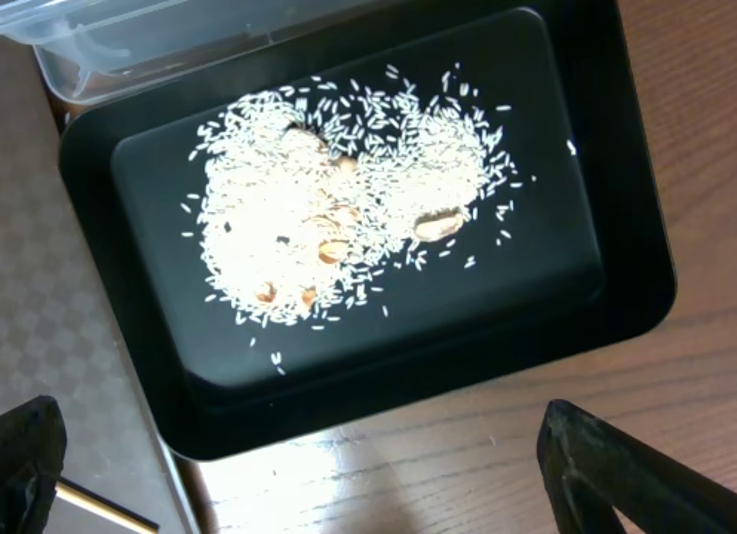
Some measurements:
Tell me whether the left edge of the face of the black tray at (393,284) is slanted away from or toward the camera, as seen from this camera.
Toward the camera
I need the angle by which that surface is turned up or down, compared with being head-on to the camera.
11 degrees down
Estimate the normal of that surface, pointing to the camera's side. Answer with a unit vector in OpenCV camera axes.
(0.14, 0.15, -0.98)
